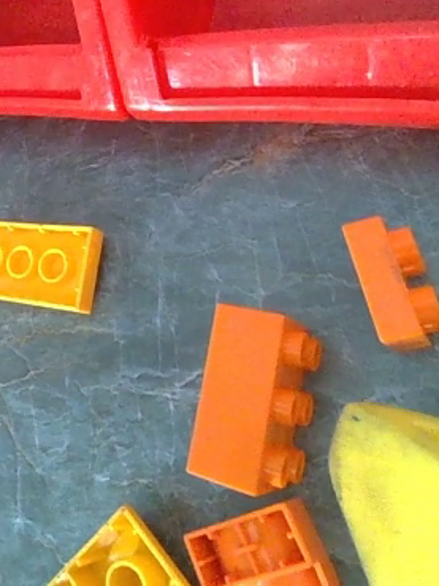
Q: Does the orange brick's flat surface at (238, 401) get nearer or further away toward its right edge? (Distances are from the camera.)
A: Nearer
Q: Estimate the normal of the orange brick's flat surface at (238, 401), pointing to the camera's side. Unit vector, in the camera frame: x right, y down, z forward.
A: (-0.32, -0.16, -0.93)
